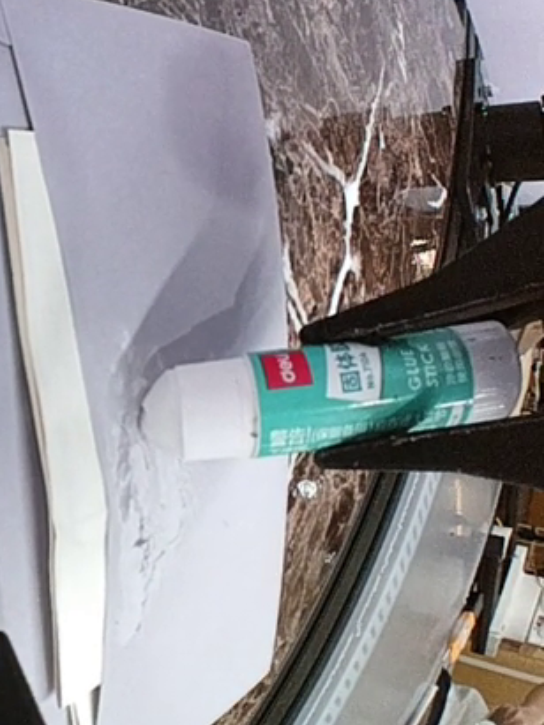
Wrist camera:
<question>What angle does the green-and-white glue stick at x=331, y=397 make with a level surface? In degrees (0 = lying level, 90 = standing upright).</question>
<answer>46°</answer>
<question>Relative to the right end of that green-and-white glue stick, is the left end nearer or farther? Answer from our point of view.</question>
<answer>Nearer</answer>
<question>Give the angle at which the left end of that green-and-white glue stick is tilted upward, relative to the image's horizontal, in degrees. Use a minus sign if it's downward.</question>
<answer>-9</answer>
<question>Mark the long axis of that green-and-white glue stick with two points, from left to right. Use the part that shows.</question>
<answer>x=142, y=423 and x=520, y=363</answer>
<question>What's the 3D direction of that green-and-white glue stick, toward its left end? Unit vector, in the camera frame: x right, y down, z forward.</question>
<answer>x=-0.96, y=0.13, z=-0.23</answer>
